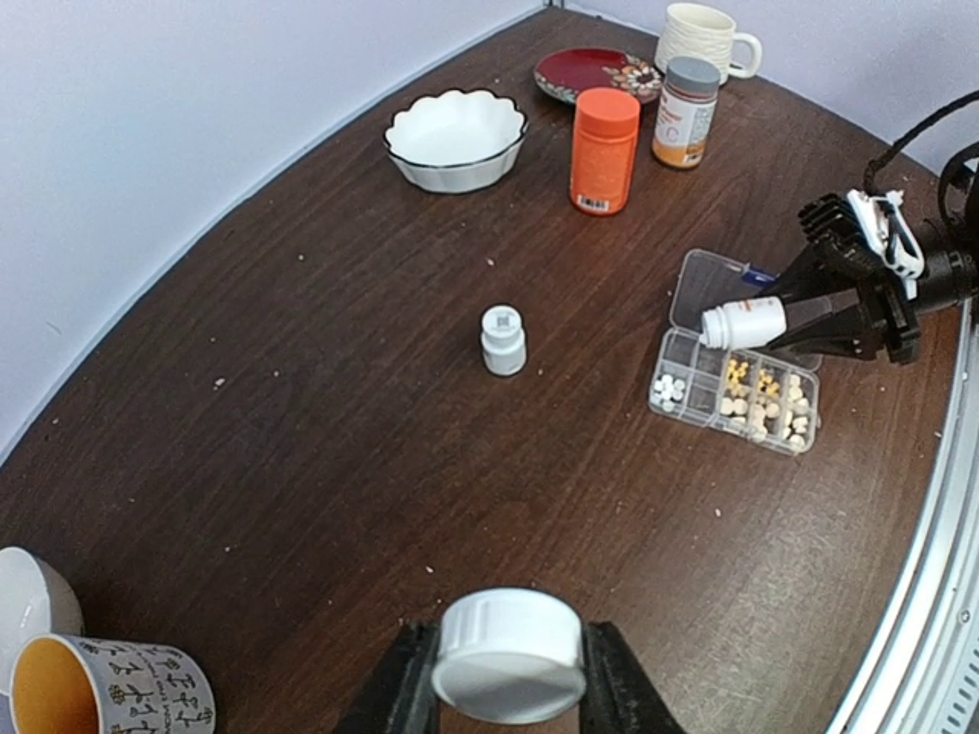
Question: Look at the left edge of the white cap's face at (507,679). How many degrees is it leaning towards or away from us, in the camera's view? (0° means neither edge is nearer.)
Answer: 8 degrees away from us.

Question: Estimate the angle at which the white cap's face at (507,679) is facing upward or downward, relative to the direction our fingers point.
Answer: 1 degree downward.

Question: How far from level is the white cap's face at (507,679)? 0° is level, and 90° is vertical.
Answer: 52 degrees.

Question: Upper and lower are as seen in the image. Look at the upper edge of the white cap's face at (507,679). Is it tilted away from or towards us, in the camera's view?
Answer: Towards us.

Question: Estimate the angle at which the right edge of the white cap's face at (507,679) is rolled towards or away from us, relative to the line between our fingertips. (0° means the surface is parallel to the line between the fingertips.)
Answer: 4 degrees towards us.

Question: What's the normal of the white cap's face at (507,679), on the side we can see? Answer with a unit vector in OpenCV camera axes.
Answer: (-0.10, 0.39, -0.91)

